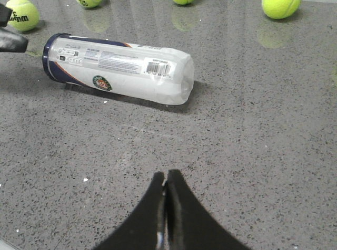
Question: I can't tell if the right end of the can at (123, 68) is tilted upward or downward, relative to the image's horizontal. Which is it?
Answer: down

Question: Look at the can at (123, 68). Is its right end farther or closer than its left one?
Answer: closer

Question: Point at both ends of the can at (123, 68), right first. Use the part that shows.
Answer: (193, 83) and (43, 52)

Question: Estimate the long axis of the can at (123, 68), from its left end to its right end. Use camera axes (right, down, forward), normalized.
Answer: [0.90, 0.25, -0.35]

